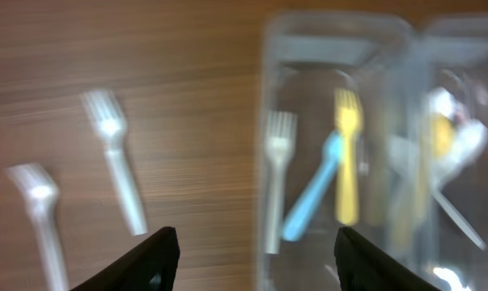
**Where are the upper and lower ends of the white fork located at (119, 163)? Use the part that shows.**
(98, 89) and (139, 235)

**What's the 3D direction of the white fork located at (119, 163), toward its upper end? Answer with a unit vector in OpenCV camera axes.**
(-0.29, -0.96, 0.06)

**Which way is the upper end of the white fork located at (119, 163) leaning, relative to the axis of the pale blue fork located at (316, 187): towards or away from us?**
Away.

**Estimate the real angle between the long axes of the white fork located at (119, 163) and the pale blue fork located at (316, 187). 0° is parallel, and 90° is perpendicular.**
45 degrees.

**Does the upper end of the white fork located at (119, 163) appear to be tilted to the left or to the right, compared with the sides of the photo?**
Left.

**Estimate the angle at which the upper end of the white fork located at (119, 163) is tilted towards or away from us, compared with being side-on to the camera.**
Away by 7 degrees.

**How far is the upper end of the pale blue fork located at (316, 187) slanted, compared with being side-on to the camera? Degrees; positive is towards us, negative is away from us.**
0

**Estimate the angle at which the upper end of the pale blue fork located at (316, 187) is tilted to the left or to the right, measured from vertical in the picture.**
Right by 28 degrees.

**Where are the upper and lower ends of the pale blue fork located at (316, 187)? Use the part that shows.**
(344, 134) and (288, 241)

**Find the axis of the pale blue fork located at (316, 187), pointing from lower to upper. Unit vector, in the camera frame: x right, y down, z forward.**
(0.47, -0.88, 0.02)

